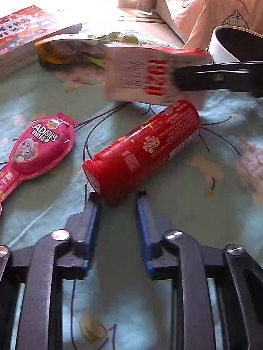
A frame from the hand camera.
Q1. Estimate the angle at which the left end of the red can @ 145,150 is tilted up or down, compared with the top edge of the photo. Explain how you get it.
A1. Ends: left 94,190; right 195,108
Result: Down by 39 degrees

